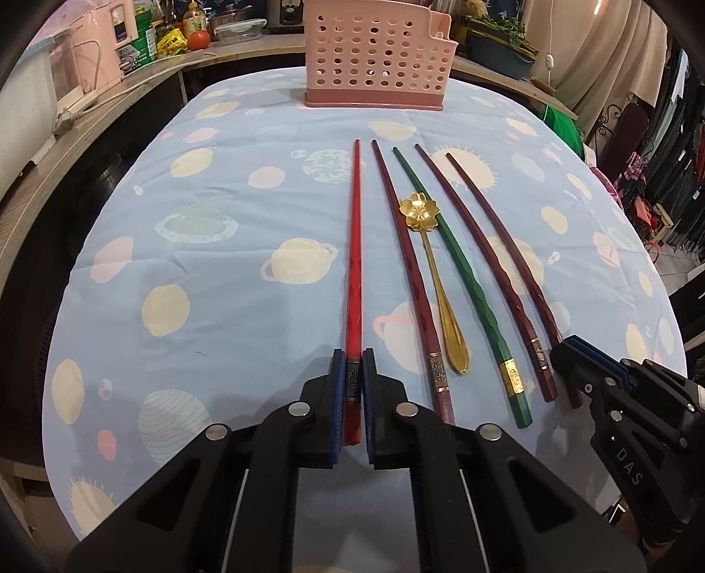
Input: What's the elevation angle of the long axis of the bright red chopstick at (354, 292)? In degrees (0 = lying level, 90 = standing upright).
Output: 2°
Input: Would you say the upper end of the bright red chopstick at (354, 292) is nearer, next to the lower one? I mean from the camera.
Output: No
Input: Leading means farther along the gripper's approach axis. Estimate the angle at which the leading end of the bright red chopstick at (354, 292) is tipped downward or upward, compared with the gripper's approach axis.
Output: Upward by 42°
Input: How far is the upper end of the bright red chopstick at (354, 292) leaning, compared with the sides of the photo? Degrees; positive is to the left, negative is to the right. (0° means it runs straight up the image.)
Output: -1
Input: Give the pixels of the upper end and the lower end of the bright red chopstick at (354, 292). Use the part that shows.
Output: (356, 139) and (352, 445)
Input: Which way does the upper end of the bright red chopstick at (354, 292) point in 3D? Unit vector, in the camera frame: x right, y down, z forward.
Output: [0.02, -0.84, 0.54]
